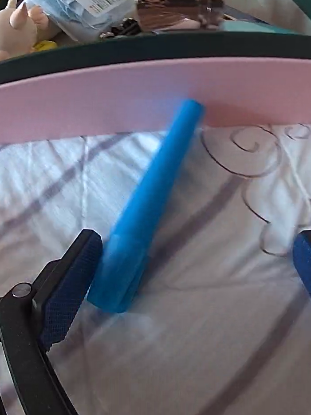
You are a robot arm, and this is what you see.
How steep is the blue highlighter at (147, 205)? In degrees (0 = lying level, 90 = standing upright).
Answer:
4 deg.
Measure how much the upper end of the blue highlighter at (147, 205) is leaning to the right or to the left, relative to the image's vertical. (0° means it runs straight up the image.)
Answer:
24 deg to the right.
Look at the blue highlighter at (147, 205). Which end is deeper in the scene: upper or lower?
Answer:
The upper end.
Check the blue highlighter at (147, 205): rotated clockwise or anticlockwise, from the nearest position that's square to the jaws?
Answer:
Clockwise.
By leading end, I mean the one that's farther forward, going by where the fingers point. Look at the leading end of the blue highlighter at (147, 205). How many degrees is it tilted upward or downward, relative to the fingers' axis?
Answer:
44 deg upward.
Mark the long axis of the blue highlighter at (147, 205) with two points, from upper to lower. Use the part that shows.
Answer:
(194, 101) and (103, 310)
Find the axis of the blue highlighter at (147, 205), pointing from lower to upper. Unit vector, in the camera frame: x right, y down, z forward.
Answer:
[0.38, -0.88, 0.30]
